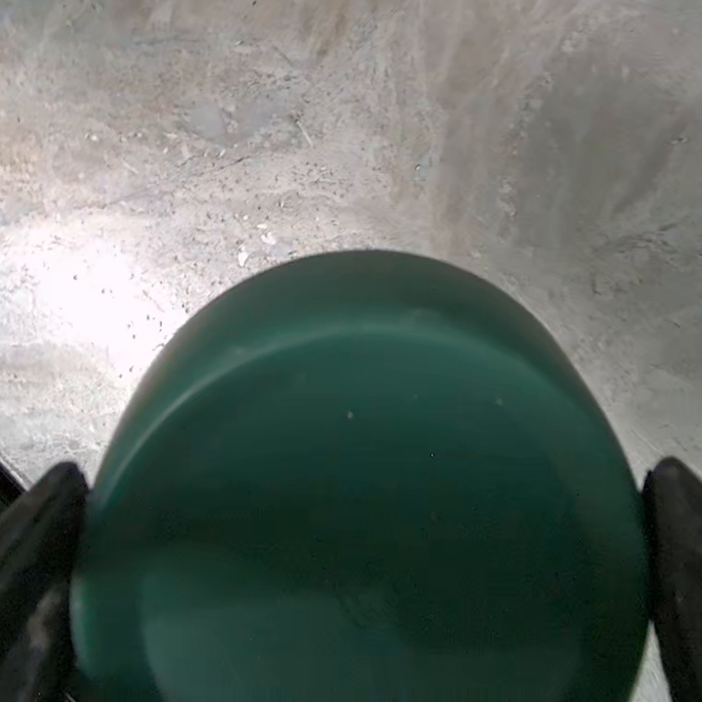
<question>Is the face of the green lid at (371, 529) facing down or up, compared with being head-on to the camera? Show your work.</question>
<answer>Normal (right, down, forward): x=0.02, y=0.40, z=-0.91
Result: down</answer>
